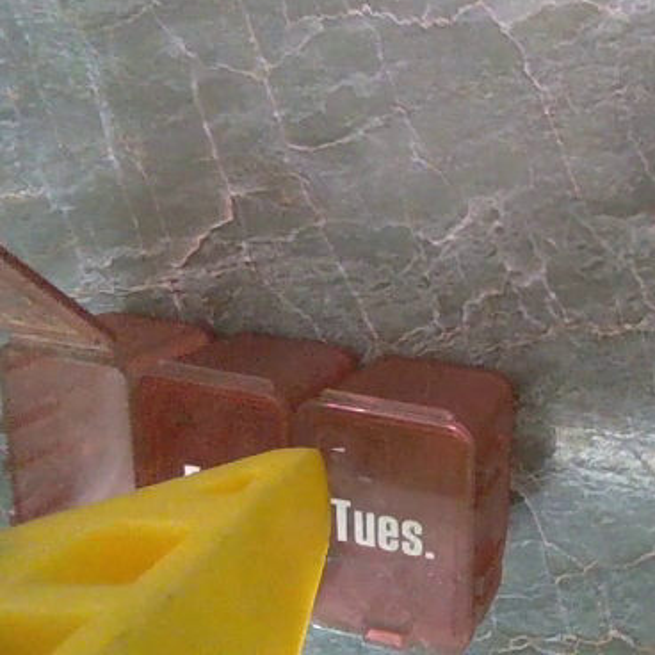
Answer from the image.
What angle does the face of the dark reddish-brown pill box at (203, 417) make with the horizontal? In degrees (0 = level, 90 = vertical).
3°

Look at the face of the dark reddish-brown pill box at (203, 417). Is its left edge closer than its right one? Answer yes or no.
no

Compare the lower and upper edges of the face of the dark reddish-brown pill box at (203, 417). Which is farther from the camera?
lower

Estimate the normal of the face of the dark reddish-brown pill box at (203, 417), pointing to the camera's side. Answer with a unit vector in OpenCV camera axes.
(-0.54, 0.26, -0.80)

